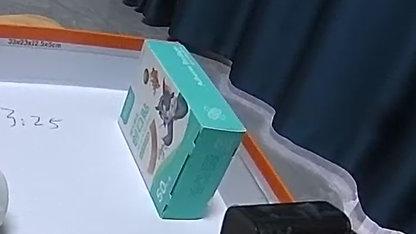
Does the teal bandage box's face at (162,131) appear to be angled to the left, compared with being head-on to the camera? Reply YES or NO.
YES
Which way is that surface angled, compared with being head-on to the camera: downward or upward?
Up.
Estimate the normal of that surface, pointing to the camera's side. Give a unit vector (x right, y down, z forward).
x=-0.84, y=-0.10, z=-0.54
